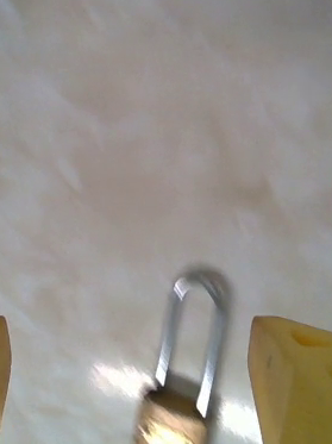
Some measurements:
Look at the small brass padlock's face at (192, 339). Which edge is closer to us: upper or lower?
upper
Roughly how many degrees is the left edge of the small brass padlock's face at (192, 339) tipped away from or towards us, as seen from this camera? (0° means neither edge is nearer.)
away by 24 degrees
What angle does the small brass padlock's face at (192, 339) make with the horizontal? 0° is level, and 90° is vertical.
0 degrees
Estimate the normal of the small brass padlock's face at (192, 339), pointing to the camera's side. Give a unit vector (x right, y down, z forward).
(-0.42, 0.16, -0.89)
